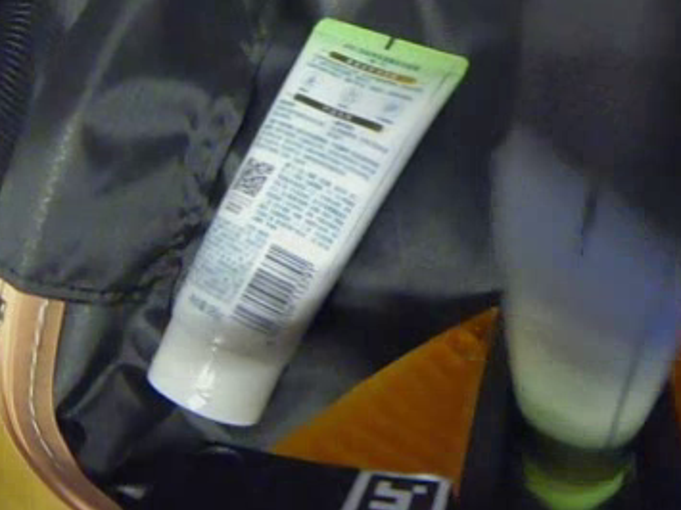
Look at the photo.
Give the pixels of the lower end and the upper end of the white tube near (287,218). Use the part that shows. (196,416) and (398,24)
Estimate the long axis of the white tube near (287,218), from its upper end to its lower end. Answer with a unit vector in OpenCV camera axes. x=-0.41, y=0.91, z=-0.03
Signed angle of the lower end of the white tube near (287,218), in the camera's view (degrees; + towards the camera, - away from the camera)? 4
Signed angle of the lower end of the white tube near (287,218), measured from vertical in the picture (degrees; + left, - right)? 27
